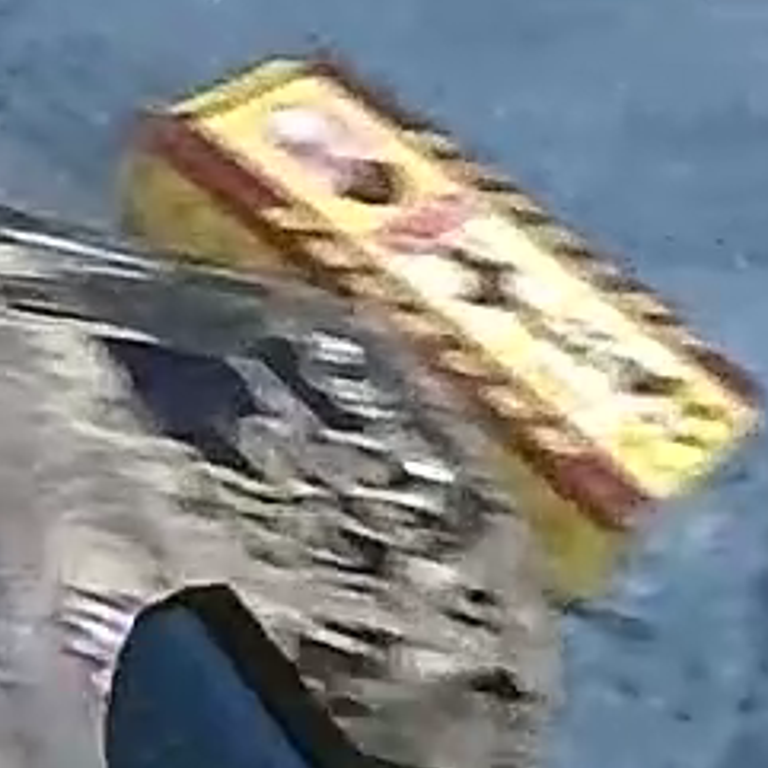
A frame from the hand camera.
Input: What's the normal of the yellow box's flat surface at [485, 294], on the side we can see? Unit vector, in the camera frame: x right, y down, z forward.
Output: x=0.33, y=-0.71, z=-0.62
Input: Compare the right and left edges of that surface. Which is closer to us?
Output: The left edge.
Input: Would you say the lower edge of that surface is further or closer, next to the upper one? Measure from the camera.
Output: Closer.
